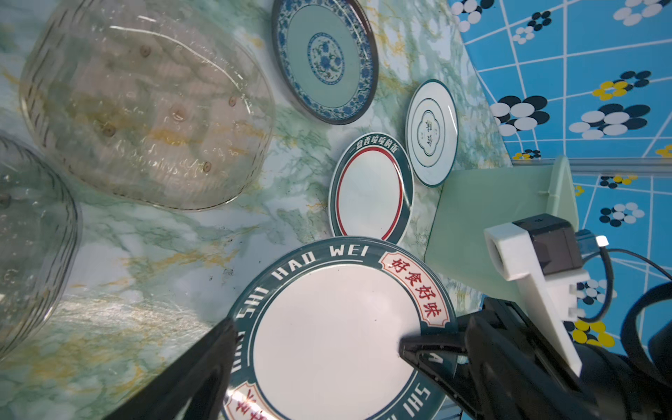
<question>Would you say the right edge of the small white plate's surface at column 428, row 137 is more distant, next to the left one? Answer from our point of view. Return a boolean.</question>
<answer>true</answer>
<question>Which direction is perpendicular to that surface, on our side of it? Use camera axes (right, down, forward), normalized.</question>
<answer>[0.60, 0.14, -0.79]</answer>
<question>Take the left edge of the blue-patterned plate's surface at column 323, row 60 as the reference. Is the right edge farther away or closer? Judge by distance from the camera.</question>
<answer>farther away</answer>
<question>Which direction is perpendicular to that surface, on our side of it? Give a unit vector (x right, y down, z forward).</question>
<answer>[0.62, 0.13, -0.78]</answer>
